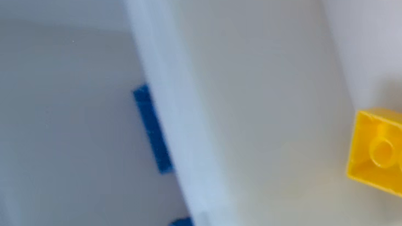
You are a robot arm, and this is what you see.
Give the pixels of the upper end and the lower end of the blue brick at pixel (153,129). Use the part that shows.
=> (138,85) and (167,172)
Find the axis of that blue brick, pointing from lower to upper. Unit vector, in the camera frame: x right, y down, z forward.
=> (-0.25, -0.95, 0.19)
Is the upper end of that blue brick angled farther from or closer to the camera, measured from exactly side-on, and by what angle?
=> 10 degrees farther
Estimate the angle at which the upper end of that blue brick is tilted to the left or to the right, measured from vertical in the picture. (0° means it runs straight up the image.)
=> 18 degrees left
